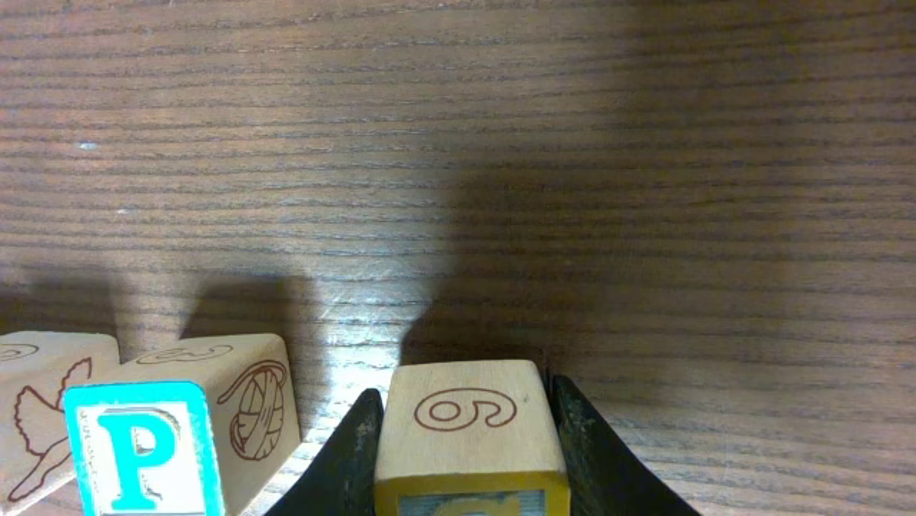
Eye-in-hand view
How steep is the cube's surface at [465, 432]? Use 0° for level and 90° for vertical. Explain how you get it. Normal (right, down, forward): [-0.04, -0.93, -0.36]
Up: [-0.12, 0.13, -0.98]
Result: 76 deg.
